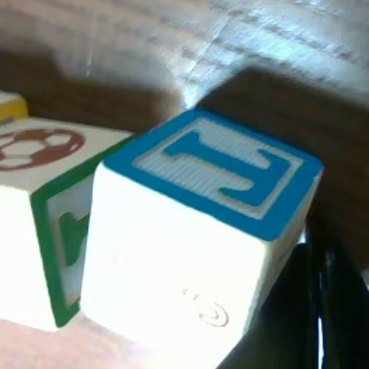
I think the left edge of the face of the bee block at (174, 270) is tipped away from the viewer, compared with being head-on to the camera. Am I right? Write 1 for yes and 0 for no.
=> 1
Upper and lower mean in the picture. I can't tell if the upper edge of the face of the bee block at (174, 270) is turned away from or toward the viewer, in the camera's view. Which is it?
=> Toward
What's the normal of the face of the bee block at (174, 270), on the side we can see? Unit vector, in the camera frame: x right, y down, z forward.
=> x=-0.53, y=0.43, z=-0.73
